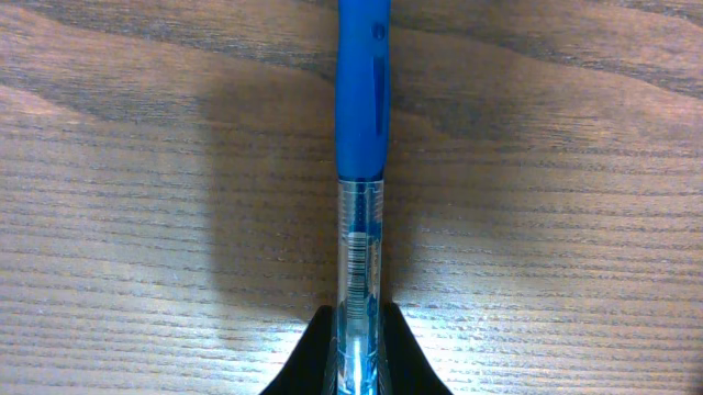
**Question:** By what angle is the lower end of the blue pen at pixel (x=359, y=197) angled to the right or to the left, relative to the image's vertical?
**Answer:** to the left by 2 degrees

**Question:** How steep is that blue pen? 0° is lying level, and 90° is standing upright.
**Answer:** 3 degrees

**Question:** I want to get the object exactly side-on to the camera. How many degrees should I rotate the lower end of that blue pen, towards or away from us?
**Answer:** turn it towards us by 14 degrees

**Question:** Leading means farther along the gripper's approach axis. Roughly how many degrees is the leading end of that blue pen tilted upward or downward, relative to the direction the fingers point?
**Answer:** upward by 74 degrees

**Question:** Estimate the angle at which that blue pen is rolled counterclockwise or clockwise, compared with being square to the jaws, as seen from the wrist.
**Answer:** clockwise by 1 degree

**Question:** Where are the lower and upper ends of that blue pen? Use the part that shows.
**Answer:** (x=354, y=394) and (x=365, y=0)

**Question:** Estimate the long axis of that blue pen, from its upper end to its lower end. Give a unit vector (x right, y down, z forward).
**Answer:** x=-0.02, y=0.98, z=0.18

